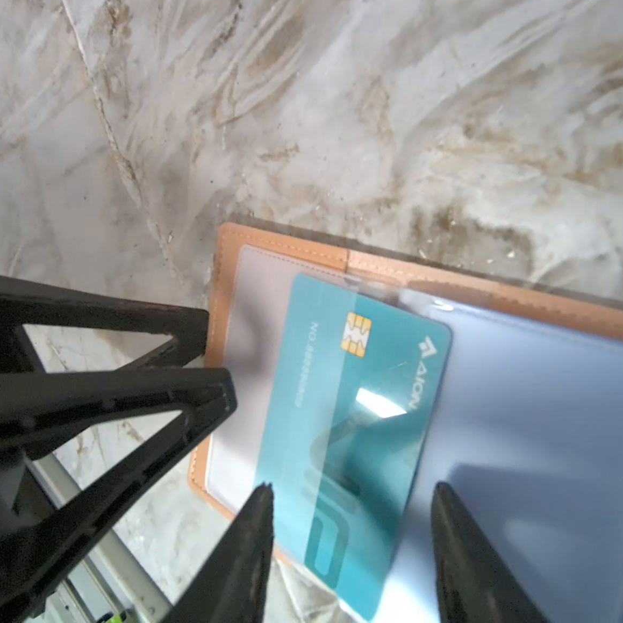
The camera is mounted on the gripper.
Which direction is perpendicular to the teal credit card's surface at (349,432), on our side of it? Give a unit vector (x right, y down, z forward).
x=-0.62, y=0.03, z=-0.78
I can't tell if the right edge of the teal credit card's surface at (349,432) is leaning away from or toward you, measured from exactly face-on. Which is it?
Toward me
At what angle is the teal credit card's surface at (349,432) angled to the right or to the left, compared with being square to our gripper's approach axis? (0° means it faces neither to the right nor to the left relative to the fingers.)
To the left by 35°
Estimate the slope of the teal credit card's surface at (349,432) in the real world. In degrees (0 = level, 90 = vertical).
2°
